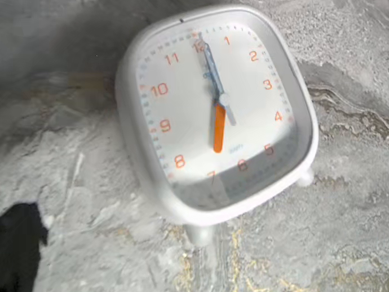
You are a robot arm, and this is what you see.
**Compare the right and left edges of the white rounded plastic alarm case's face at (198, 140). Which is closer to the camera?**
The left edge.

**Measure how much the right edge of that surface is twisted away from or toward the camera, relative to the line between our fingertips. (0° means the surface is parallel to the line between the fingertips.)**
20° away from the camera.

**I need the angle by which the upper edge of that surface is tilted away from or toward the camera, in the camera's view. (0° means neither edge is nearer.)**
6° away from the camera.

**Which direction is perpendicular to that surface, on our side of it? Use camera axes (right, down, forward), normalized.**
x=0.28, y=-0.09, z=-0.95

